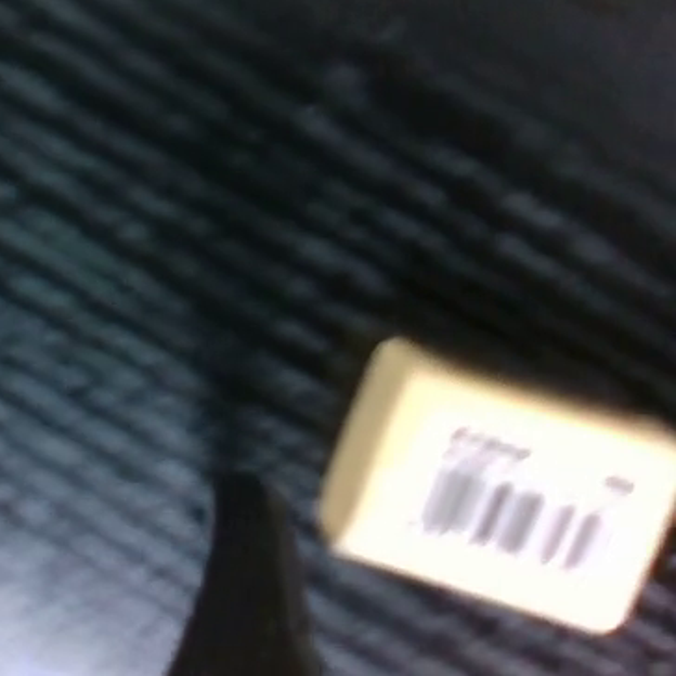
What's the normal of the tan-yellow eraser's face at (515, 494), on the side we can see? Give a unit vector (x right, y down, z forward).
x=0.21, y=0.19, z=-0.96

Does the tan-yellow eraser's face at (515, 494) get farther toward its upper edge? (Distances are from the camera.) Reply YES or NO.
NO

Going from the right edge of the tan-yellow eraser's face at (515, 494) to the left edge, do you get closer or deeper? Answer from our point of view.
closer

